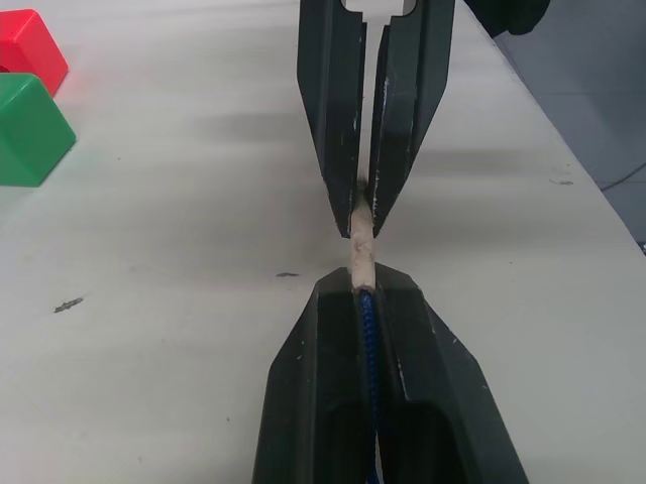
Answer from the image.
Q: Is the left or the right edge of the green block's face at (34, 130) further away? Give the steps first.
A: Normal (right, down, forward): (0.98, 0.14, -0.10)
Result: right
